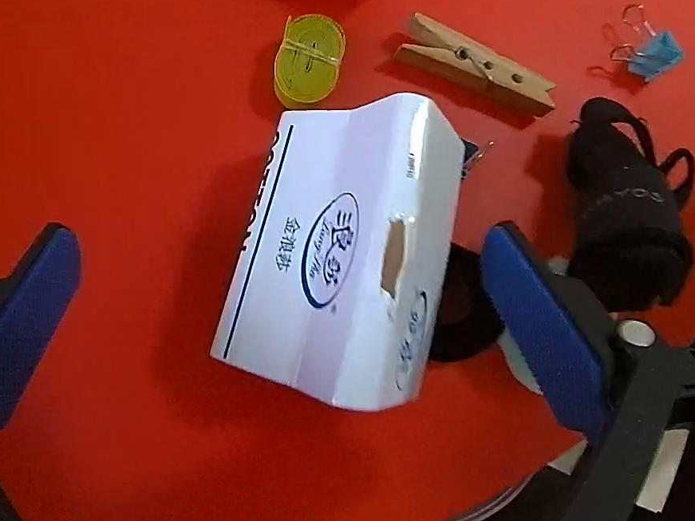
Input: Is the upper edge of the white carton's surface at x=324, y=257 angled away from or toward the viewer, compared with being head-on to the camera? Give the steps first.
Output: Normal (right, down, forward): x=-0.57, y=-0.21, z=-0.79
Result: away from the viewer
